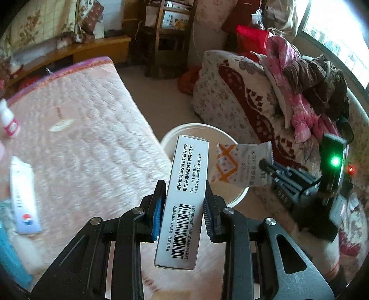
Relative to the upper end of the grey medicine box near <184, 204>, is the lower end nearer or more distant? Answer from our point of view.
nearer
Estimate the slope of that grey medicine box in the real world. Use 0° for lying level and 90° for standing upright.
4 deg
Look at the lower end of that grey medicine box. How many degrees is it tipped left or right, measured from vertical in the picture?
8 deg left
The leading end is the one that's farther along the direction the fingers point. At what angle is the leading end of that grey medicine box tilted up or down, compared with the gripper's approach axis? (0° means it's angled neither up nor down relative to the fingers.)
41 deg up
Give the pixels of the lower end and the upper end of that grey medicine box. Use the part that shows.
<173, 270> and <193, 136>
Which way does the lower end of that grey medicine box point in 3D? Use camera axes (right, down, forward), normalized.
[-0.14, 0.82, -0.55]
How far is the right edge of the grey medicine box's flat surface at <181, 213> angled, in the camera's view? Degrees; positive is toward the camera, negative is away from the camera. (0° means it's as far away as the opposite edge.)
-9
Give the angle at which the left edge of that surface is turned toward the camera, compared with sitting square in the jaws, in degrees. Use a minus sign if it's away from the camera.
8
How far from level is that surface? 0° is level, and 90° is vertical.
5 deg
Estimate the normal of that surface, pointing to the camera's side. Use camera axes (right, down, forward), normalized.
[0.17, -0.53, -0.83]
